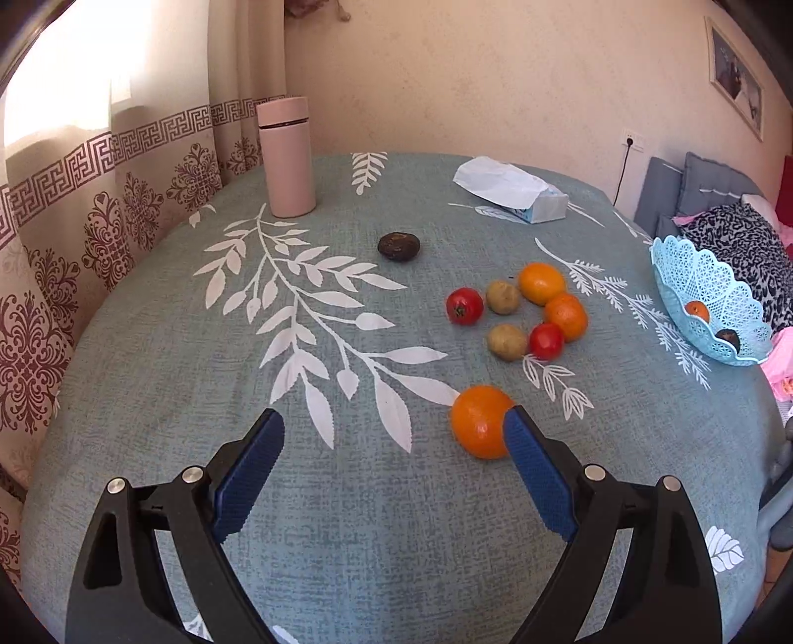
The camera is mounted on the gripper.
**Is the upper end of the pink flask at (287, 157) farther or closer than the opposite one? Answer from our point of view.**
closer

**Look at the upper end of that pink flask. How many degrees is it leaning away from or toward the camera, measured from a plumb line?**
1° toward

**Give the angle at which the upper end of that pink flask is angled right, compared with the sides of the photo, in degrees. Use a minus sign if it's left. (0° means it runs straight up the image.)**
-6

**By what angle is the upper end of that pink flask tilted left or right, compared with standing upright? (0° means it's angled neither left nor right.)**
0°

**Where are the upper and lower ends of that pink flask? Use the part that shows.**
(282, 97) and (294, 217)

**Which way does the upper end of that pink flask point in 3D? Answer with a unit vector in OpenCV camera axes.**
[0.04, -0.72, -0.70]

